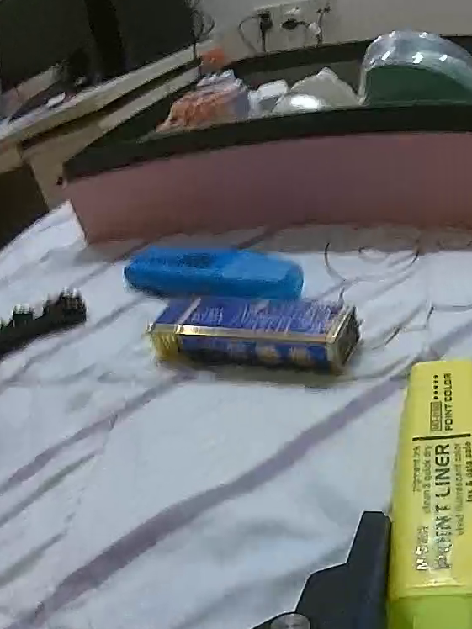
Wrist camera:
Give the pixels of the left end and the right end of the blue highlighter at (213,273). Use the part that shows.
(124,269) and (303,279)
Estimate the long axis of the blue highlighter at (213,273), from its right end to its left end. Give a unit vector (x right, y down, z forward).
x=-0.76, y=-0.10, z=0.64
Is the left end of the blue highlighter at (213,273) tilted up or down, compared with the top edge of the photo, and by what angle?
3 degrees up
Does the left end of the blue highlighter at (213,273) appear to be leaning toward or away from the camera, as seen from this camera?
away from the camera
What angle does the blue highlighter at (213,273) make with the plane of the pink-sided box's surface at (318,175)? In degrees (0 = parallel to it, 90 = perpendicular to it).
9 degrees
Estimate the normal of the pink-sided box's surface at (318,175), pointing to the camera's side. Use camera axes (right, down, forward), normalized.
x=-0.45, y=0.58, z=-0.68
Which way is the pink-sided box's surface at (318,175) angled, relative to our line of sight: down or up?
down
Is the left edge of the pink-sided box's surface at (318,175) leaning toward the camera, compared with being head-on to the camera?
no
